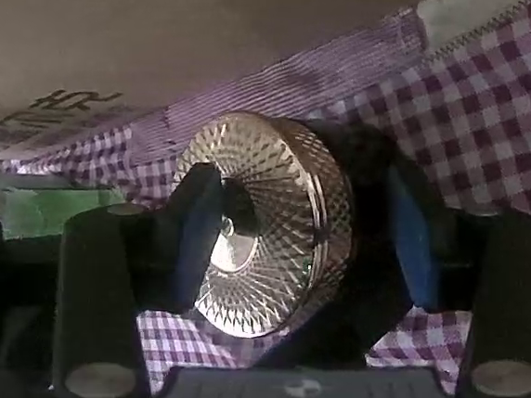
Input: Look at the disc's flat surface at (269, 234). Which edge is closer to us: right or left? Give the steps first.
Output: Normal (right, down, forward): (-0.65, -0.01, -0.76)
Result: The right edge
